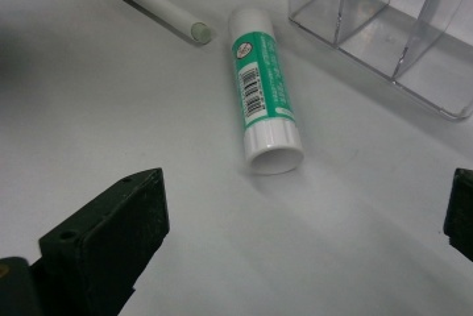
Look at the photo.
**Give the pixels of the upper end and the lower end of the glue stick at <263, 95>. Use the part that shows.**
<246, 8> and <277, 173>

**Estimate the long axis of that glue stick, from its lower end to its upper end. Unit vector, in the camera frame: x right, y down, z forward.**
(-0.10, -0.88, 0.47)

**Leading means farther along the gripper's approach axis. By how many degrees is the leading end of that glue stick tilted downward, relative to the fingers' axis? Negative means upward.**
-45

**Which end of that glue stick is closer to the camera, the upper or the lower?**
lower

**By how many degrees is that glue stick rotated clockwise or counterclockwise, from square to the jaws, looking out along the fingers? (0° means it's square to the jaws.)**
CCW by 14°

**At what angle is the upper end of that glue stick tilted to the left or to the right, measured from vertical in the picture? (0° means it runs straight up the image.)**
left by 11°

